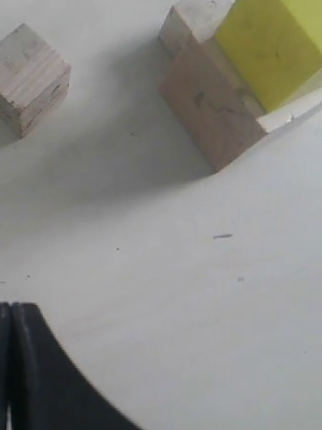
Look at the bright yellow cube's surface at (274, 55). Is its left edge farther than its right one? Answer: yes
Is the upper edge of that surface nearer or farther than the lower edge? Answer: nearer
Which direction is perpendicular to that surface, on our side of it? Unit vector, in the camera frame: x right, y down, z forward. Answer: (-0.81, 0.49, -0.32)
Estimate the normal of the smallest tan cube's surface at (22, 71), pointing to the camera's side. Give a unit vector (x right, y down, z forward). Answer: (0.25, -0.21, -0.94)
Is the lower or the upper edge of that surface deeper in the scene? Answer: the upper edge
